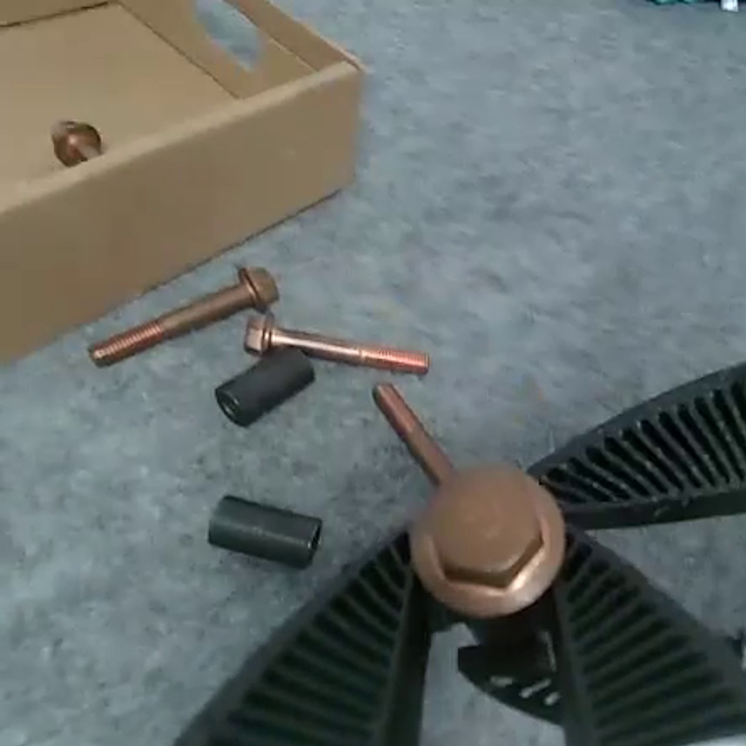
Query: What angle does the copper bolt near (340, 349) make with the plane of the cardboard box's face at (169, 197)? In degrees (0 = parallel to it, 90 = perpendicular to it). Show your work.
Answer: Ends: left (246, 331); right (429, 367)
Axis, right to left (right, down, forward): x=-0.98, y=-0.18, z=-0.11
Other normal: x=0.69, y=0.63, z=-0.36
Result: 49°
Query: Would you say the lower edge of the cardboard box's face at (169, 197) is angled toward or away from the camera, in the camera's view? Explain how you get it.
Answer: Normal (right, down, forward): x=0.69, y=0.63, z=-0.36
Result: Away
